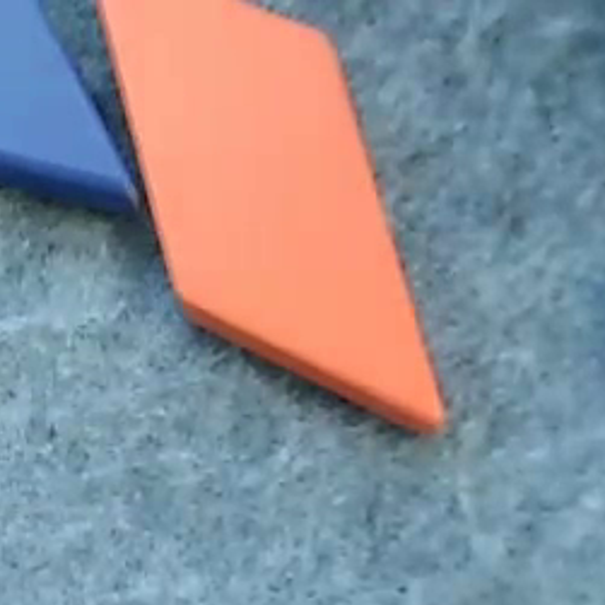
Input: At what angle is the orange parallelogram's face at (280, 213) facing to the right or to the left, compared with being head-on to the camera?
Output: 2° left
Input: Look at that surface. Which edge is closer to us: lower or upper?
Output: lower
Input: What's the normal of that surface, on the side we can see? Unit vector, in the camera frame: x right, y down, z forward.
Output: x=-0.02, y=-0.31, z=-0.95
